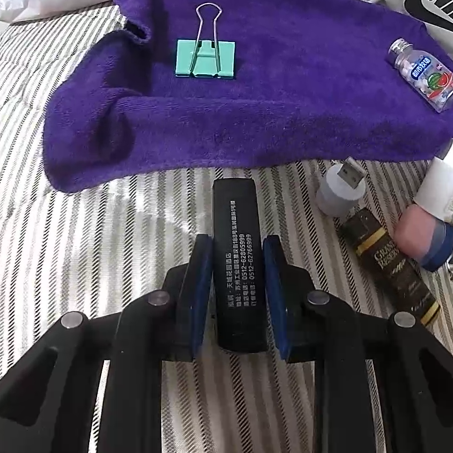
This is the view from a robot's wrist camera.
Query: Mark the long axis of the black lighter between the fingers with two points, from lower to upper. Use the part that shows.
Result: (242, 354) and (237, 177)
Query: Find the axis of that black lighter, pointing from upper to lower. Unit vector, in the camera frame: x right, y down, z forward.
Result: (0.01, 0.92, -0.38)
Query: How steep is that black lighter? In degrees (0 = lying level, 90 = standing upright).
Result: 1°
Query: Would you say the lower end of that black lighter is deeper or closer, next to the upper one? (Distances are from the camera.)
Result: closer
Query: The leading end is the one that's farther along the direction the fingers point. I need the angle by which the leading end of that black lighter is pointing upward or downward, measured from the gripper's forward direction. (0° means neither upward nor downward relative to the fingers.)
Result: 41° up
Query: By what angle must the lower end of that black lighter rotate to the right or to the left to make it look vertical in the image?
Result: turn it 2° left
